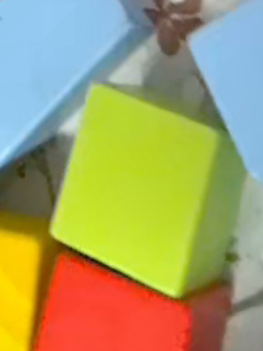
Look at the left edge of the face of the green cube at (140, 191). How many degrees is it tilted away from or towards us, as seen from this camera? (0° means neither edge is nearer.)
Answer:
19° away from us
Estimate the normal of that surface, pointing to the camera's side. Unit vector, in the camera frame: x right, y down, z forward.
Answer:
x=-0.34, y=0.02, z=-0.94
